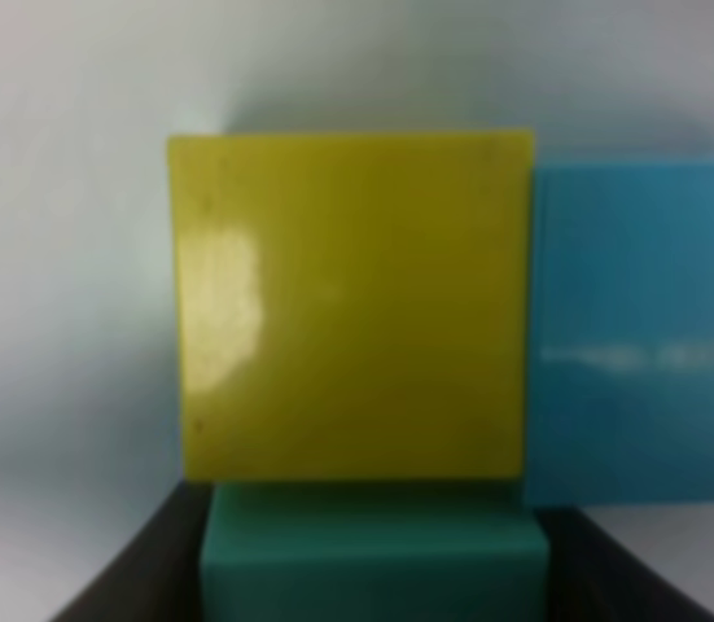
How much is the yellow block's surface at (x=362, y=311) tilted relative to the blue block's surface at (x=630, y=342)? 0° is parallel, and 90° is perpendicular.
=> 1°.
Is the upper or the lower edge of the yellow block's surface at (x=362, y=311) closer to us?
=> The upper edge.
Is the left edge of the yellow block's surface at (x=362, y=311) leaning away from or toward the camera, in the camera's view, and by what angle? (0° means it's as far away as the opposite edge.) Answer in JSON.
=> {"direction": "toward", "degrees": 2}
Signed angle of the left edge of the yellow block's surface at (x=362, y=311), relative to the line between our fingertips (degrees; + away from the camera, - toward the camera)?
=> 2
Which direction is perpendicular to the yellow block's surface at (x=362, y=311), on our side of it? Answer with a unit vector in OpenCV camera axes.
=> [0.03, 0.17, -0.99]
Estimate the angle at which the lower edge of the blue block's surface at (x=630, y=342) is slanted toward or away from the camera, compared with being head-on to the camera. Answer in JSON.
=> {"direction": "away", "degrees": 13}
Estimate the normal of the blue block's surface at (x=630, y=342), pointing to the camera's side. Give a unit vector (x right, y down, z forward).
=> [0.02, 0.17, -0.98]
